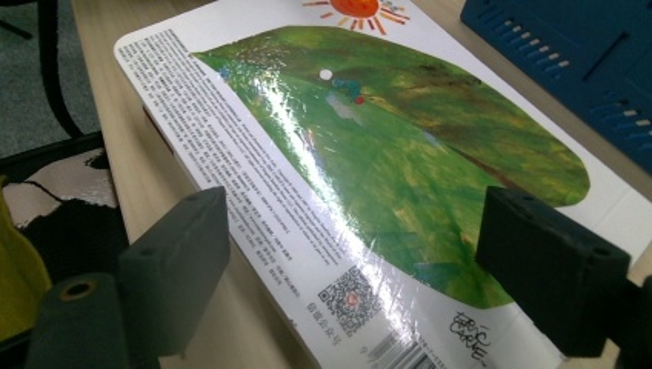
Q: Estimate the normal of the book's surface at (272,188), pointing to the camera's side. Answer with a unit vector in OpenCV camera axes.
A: [0.18, -0.45, -0.88]
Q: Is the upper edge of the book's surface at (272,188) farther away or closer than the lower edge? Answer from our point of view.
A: Farther away
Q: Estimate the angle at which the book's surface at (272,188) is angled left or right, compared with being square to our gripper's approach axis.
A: 13 degrees right
